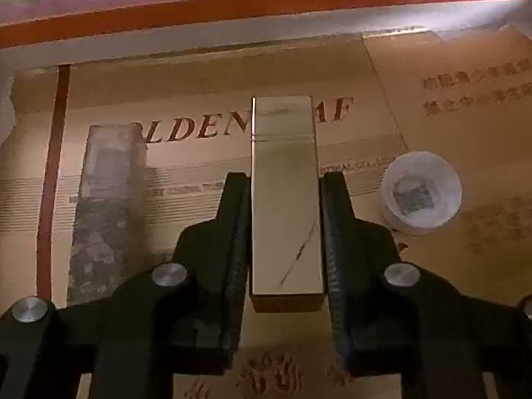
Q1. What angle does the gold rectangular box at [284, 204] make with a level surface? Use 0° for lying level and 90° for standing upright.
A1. 5 degrees

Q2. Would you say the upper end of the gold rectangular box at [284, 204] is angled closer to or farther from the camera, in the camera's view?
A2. farther

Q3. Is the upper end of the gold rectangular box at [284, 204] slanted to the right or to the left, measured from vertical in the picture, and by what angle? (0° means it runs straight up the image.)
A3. left by 1 degree

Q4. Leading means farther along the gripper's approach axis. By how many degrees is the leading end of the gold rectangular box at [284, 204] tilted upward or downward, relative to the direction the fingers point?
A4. up by 39 degrees

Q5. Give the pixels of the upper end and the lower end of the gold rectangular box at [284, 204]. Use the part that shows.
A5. [283, 96] and [285, 311]

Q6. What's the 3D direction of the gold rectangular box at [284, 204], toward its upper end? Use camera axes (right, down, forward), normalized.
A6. (0.01, -0.95, 0.32)

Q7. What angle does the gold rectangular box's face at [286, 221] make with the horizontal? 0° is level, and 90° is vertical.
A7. 6 degrees

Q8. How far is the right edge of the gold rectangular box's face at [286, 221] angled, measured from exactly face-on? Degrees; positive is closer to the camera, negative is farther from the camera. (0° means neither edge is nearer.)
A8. 0

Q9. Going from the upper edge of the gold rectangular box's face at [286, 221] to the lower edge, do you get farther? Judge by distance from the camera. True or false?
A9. false

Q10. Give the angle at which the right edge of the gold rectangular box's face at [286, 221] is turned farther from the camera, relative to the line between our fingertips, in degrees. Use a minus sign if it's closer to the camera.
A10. -1

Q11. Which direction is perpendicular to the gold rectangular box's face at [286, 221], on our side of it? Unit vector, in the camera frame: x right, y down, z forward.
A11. (-0.04, -0.32, -0.95)

